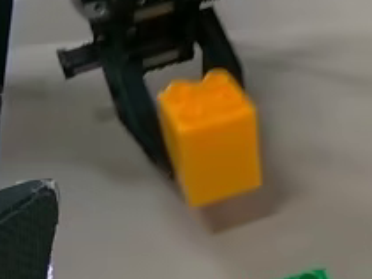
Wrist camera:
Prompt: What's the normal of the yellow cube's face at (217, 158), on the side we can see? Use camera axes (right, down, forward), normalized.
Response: [0.22, 0.56, -0.80]

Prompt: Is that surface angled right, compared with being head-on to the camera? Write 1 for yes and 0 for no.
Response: 1

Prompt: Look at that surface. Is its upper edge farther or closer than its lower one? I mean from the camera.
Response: closer

